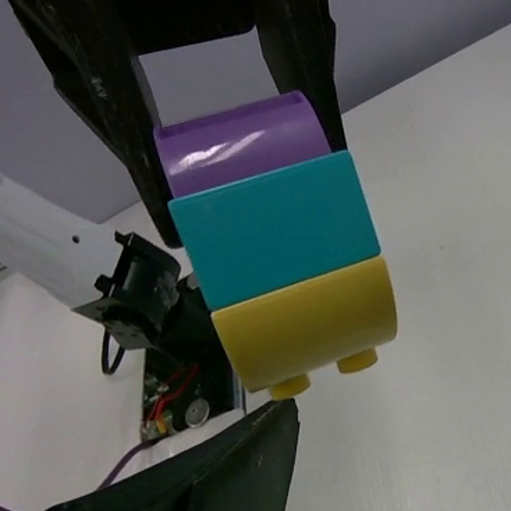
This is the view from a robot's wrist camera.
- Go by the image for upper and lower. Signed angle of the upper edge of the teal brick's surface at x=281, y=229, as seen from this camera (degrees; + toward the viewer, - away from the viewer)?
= 0
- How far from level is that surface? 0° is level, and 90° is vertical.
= 53 deg
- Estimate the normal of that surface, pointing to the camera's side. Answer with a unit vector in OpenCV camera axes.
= (-0.01, 0.04, -1.00)
